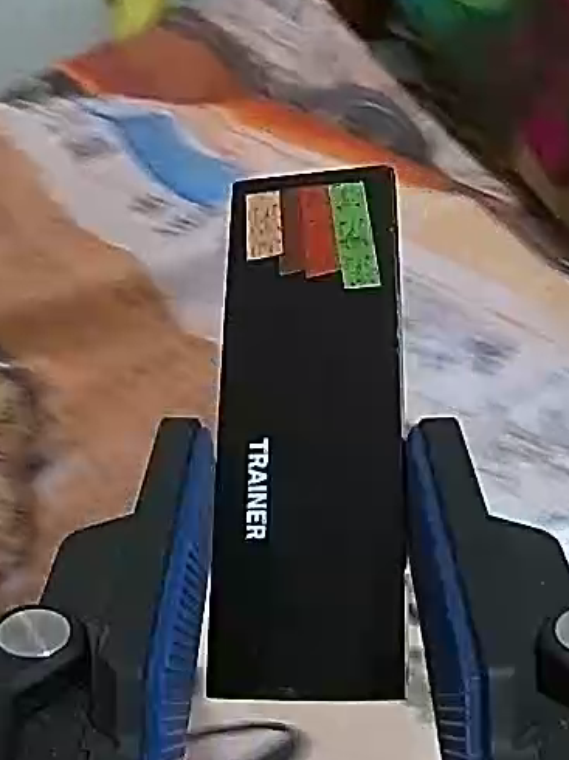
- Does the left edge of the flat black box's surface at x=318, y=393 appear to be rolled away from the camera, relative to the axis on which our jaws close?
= yes
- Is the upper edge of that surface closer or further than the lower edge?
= further
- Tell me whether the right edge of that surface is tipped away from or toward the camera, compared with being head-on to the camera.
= toward the camera
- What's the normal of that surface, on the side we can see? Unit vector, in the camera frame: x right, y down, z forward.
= [-0.24, -0.40, -0.89]
